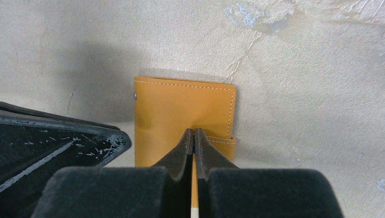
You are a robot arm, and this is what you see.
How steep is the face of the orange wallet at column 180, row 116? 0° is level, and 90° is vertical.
4 degrees

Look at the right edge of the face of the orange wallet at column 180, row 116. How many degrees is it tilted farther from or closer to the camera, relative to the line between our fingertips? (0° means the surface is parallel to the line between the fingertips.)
8 degrees closer

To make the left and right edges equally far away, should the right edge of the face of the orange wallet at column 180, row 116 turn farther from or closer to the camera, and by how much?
Turn it 12 degrees farther from the camera

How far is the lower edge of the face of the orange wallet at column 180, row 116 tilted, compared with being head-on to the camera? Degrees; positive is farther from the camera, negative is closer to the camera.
14

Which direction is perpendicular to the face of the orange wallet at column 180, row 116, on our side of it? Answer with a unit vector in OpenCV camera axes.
[-0.15, 0.19, -0.97]

